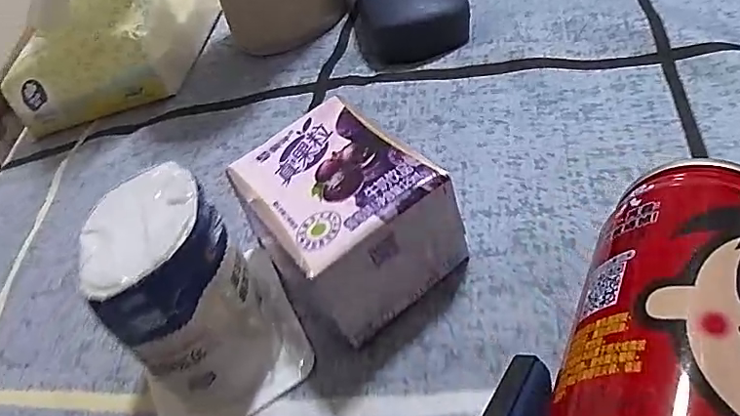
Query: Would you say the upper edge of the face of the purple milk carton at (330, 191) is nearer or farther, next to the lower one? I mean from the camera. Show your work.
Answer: Normal (right, down, forward): [-0.33, -0.70, -0.63]
Result: Farther.
